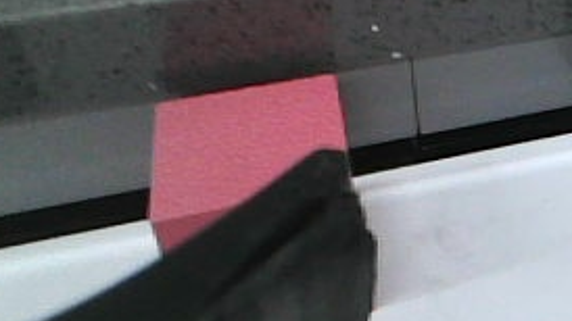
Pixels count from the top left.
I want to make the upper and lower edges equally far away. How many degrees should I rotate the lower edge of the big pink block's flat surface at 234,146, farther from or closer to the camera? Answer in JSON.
{"turn": "farther", "degrees": 52}

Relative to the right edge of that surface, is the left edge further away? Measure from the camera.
Yes

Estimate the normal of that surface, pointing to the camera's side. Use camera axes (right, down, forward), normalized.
[-0.17, -0.76, -0.63]

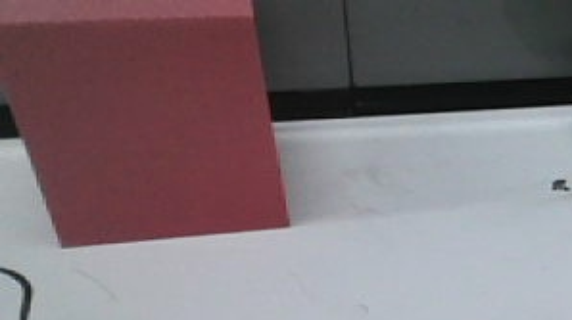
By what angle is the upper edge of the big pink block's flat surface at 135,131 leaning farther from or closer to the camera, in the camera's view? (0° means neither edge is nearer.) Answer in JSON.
{"direction": "closer", "degrees": 27}

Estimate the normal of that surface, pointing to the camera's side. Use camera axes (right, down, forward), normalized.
[0.04, 0.47, -0.88]

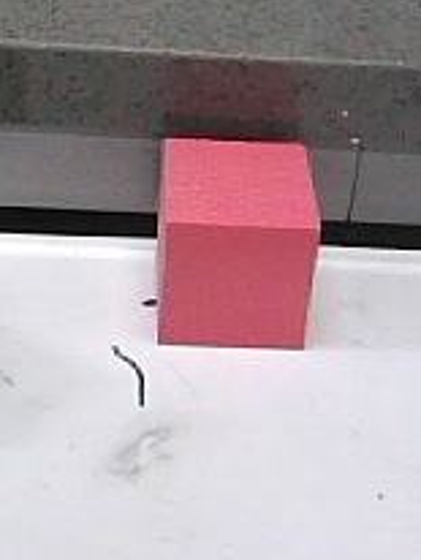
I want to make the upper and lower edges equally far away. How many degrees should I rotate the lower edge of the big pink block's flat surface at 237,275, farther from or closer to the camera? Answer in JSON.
{"turn": "closer", "degrees": 40}

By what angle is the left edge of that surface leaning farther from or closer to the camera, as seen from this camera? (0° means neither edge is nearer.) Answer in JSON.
{"direction": "closer", "degrees": 3}

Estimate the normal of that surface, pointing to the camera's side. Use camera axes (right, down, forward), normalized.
[0.02, 0.64, -0.77]

